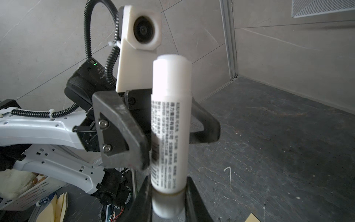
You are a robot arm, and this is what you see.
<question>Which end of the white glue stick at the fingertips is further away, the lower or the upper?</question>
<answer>Lower</answer>
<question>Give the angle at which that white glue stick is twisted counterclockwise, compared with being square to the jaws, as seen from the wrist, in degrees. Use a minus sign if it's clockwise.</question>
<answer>-2</answer>
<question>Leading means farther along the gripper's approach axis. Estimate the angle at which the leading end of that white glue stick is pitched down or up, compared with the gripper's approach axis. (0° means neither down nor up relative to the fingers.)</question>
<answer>72° up</answer>
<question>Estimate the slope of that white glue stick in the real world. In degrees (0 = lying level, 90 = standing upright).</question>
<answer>52°</answer>
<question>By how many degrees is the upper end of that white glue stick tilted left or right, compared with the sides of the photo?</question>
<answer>2° right</answer>
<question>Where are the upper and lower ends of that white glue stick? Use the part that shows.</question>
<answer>x=173, y=54 and x=166, y=218</answer>
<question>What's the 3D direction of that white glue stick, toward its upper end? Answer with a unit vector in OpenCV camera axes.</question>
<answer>x=0.05, y=-0.99, z=-0.14</answer>
